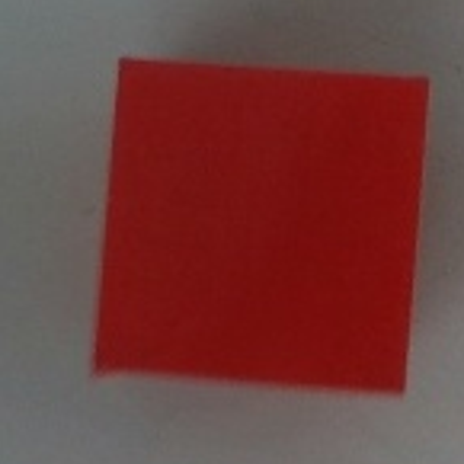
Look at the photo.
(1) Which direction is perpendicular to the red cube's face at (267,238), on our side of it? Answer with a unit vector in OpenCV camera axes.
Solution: [-0.01, -0.01, -1.00]
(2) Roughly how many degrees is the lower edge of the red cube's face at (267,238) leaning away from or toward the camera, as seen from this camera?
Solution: Toward by 1°.
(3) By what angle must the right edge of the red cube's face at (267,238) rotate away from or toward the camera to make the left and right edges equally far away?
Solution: Turn it toward the camera by 1°.
